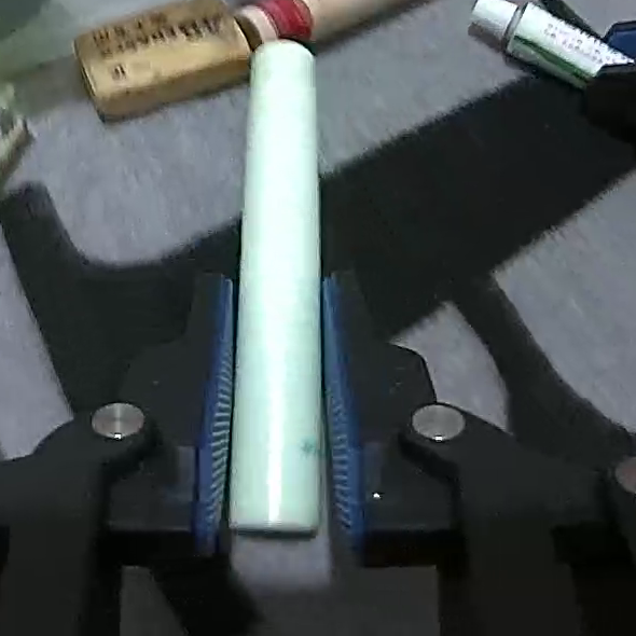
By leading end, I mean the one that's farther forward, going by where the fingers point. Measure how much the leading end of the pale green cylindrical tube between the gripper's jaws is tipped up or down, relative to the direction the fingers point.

37° up

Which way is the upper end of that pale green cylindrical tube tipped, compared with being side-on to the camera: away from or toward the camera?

away

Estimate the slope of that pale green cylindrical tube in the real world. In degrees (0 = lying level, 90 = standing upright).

0°

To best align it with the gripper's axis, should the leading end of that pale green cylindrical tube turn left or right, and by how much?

turn it 1° left

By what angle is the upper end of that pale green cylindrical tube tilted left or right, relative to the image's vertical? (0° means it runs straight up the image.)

0°

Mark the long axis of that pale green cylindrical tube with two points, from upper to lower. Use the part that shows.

(280, 41) and (276, 533)

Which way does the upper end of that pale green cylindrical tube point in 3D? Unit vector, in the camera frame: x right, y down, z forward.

(-0.02, -0.93, 0.36)

